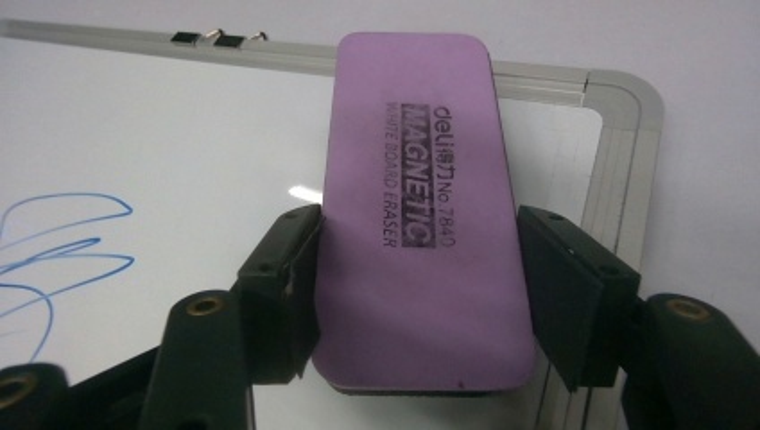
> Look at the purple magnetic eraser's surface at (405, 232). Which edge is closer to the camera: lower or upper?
Lower
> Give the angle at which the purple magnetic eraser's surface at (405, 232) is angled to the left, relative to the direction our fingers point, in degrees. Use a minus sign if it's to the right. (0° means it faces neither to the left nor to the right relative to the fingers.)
5
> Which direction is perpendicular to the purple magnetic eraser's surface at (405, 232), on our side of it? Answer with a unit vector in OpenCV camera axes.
(-0.06, -0.37, -0.93)
